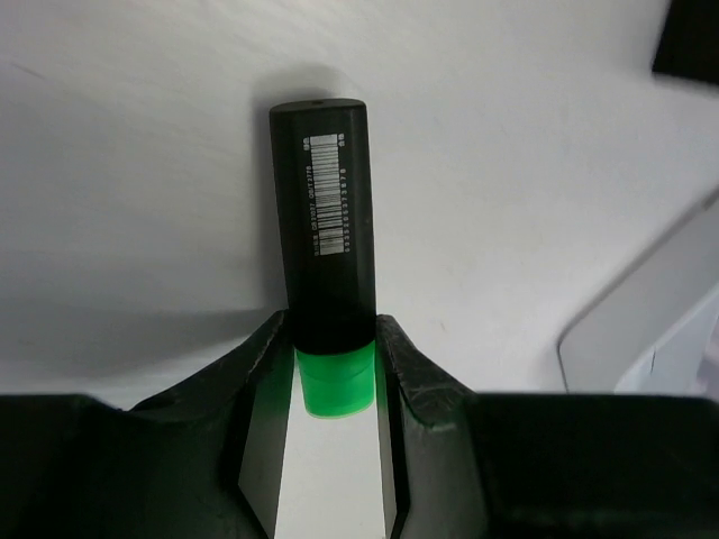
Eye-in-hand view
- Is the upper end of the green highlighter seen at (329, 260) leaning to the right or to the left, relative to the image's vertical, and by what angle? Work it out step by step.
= Ends: upper (317, 99); lower (341, 417)
Result: 4 deg left
